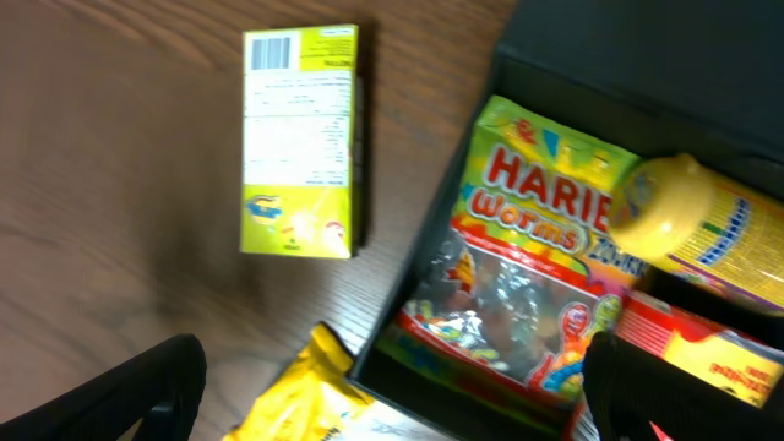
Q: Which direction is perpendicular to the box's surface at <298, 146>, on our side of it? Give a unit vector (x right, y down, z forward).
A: x=-0.21, y=0.10, z=-0.97
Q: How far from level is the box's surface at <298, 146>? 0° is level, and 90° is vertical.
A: 4°
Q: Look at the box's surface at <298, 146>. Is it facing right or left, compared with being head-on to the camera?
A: left
